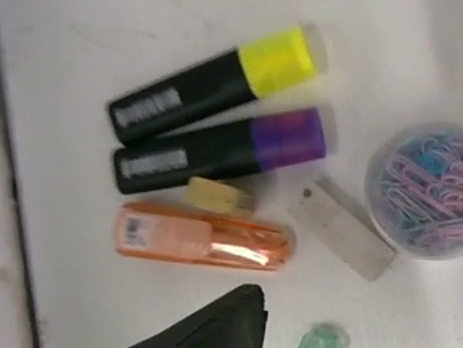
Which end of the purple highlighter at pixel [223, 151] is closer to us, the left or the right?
the right end
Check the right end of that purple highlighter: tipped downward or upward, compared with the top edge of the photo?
upward
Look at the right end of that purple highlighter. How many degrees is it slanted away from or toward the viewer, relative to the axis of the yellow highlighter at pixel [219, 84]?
toward the viewer by 3 degrees
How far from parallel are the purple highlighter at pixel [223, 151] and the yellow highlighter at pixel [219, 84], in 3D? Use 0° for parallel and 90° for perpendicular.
10 degrees
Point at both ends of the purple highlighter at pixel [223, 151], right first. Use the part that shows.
[325, 132] and [112, 172]
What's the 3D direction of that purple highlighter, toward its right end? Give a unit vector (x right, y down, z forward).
x=0.93, y=-0.19, z=-0.32
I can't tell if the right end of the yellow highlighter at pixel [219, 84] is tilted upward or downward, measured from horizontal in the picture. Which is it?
upward
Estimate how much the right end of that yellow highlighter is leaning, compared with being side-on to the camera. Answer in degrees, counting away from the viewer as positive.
-15
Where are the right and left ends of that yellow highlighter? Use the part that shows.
[320, 45] and [111, 127]
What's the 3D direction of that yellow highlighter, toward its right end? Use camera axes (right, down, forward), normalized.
x=0.89, y=-0.36, z=-0.28
